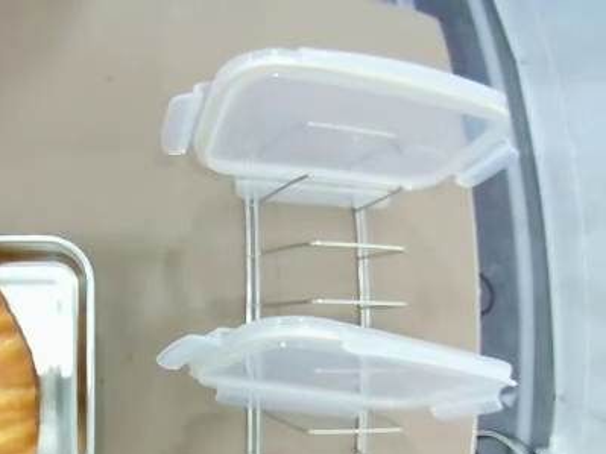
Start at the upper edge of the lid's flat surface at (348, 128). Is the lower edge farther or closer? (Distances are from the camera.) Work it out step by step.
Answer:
Normal (right, down, forward): x=0.05, y=0.96, z=-0.28
Result: farther
